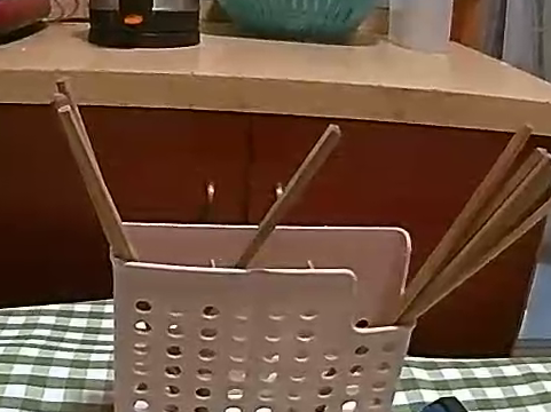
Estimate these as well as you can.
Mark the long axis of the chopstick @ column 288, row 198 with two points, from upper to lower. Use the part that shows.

column 339, row 126 and column 236, row 269

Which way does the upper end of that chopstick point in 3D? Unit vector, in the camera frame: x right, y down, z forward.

(0.53, -0.74, -0.41)

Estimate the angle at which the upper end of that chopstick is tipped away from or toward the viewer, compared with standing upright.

8 degrees toward the viewer

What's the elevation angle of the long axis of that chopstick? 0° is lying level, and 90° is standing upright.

61 degrees

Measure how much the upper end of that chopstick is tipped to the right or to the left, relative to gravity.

28 degrees to the right

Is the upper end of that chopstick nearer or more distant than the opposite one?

nearer

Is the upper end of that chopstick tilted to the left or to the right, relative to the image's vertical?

to the right

